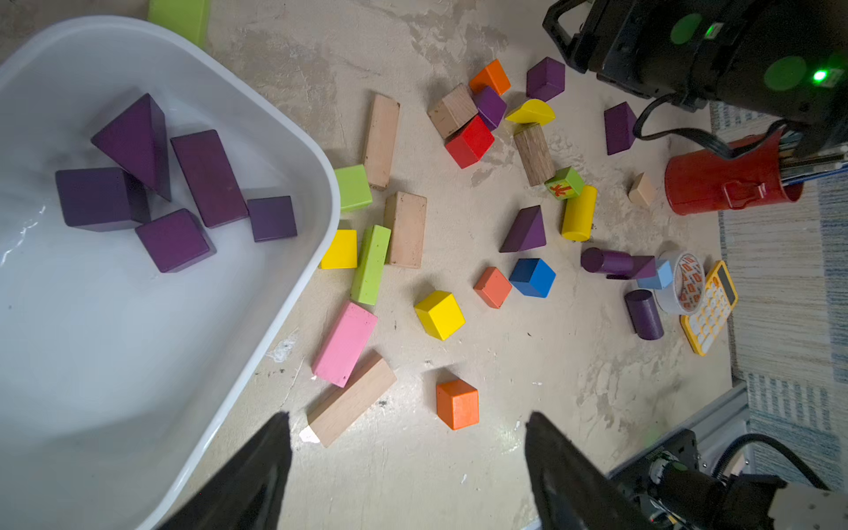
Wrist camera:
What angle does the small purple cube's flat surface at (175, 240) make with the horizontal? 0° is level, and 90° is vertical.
2°

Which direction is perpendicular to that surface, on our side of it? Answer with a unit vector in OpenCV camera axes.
[0.45, 0.04, -0.89]

